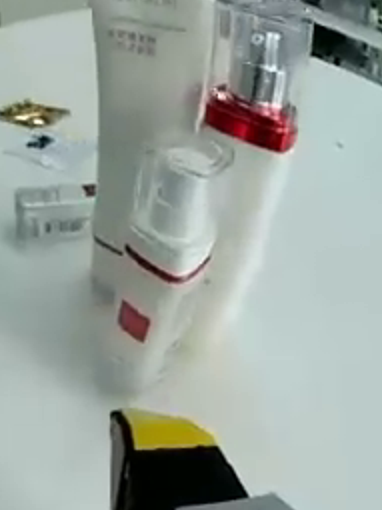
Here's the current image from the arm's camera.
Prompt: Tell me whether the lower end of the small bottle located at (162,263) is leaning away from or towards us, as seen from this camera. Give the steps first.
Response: Ends: lower (125,390); upper (186,134)
Axis, upper to lower (right, down, forward): x=-0.23, y=0.81, z=0.54
Result: Away

